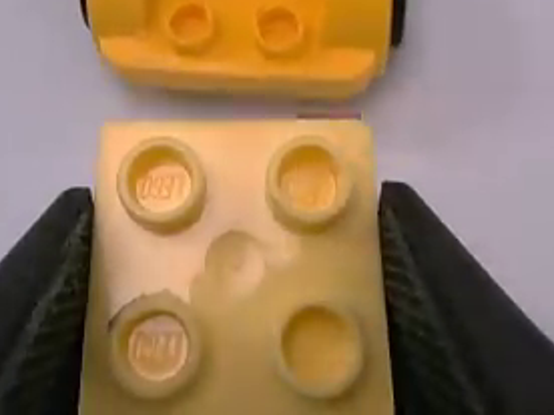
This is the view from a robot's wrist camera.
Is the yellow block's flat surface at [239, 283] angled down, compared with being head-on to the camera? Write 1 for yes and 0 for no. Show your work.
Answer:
Normal (right, down, forward): (0.01, -0.24, -0.97)
Result: 0
